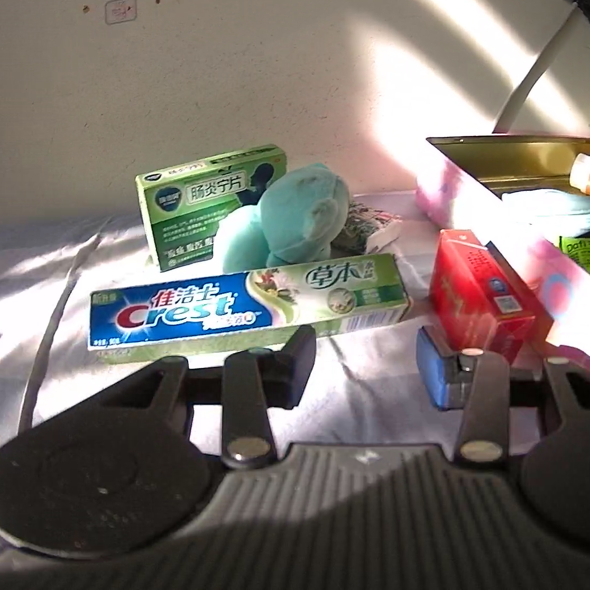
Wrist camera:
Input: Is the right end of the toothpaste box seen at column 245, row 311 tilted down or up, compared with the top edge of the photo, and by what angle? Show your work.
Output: Ends: right column 406, row 283; left column 86, row 331
Result: Up by 9 degrees.
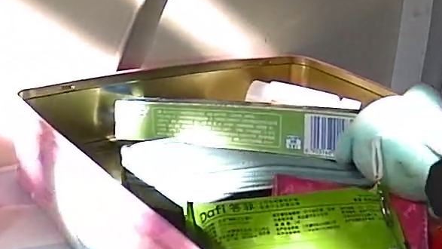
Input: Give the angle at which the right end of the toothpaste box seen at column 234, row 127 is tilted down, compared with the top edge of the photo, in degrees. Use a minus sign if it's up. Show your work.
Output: Ends: right column 353, row 141; left column 114, row 116
Result: 6
